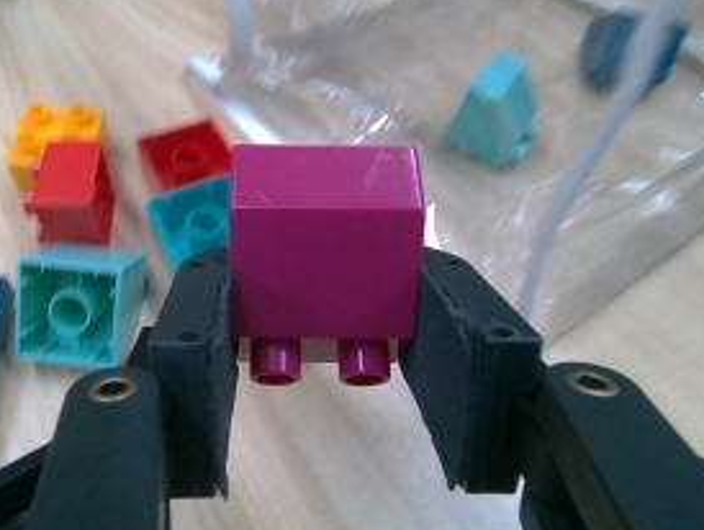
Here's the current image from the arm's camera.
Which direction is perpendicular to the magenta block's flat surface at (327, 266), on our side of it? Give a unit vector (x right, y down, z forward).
(0.11, 0.22, -0.97)
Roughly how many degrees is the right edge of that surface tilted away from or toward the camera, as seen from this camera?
4 degrees away.
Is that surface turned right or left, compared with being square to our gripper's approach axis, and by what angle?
2 degrees left.
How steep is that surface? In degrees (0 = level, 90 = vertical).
49 degrees.
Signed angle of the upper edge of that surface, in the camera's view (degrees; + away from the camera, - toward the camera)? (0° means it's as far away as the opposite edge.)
-13
